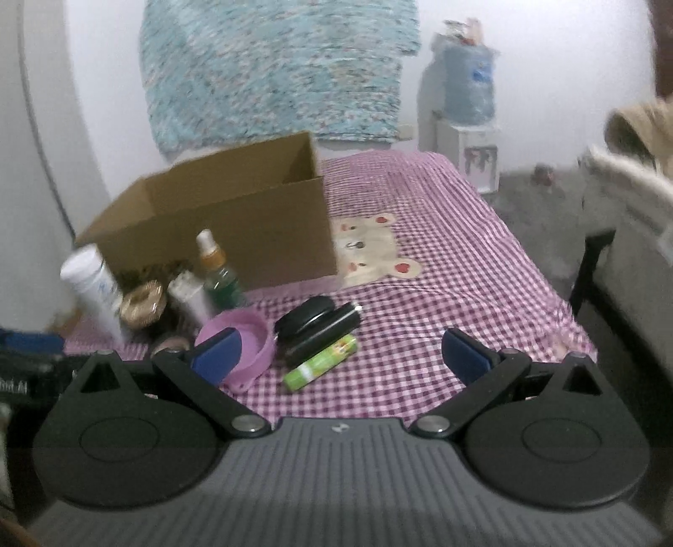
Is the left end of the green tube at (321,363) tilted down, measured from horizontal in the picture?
yep
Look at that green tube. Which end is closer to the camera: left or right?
left
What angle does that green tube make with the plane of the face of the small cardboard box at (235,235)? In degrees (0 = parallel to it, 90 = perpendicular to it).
33 deg
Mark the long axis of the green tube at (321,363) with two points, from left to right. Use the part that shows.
(286,385) and (356,339)
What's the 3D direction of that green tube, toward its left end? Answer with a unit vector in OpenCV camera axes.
(-0.79, 0.44, -0.42)
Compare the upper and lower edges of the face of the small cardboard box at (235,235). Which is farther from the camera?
lower
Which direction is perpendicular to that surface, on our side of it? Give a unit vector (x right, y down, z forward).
(0.07, 0.60, -0.79)
